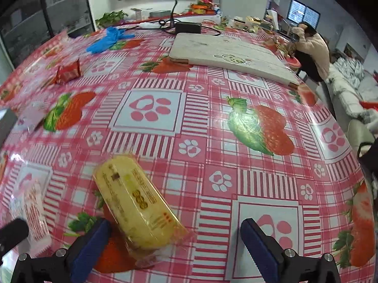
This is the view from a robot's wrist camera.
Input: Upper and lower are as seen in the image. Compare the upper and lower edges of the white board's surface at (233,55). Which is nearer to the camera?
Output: Lower
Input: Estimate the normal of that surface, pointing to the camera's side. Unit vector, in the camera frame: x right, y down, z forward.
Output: (0.07, -0.59, -0.81)
